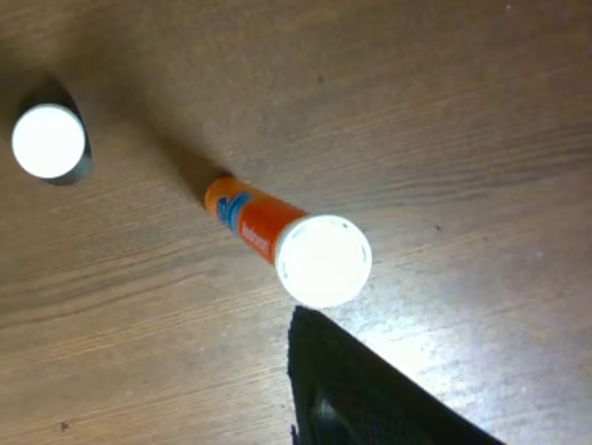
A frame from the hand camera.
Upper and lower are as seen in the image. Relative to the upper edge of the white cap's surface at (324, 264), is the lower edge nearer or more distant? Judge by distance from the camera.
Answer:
more distant
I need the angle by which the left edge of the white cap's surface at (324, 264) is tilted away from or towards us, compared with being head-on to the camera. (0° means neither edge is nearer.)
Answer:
22 deg towards
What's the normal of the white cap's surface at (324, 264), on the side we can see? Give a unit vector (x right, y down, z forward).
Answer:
[0.32, 0.20, -0.93]
